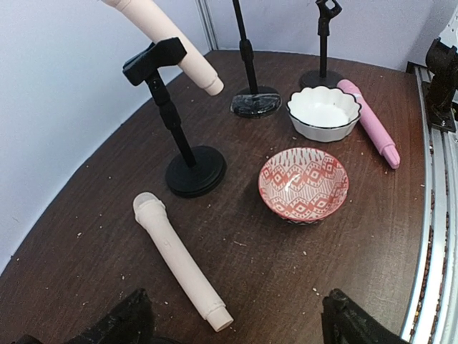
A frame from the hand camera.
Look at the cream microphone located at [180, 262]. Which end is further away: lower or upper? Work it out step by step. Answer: Ends: upper [139, 194]; lower [226, 327]
Axis, lower to upper (right, down, forward): [-0.58, -0.58, 0.58]
Result: upper
